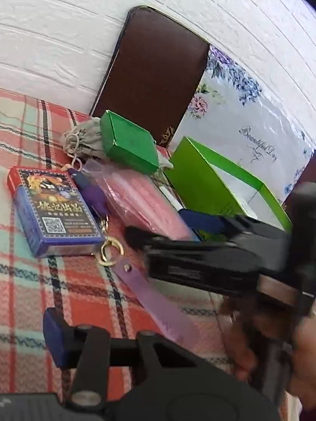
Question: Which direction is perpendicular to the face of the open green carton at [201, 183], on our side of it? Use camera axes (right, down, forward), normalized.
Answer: (-0.76, -0.13, -0.63)

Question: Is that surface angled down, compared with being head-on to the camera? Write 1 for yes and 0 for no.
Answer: 0

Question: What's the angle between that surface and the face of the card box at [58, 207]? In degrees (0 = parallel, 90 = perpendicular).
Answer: 86°.

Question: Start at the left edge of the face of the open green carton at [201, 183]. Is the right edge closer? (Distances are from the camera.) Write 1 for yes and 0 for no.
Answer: 1

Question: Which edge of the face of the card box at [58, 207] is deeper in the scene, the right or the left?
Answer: Right.

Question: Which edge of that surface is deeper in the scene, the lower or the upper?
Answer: Upper.

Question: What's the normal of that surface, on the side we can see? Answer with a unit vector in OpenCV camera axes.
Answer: (0.58, -0.69, -0.44)

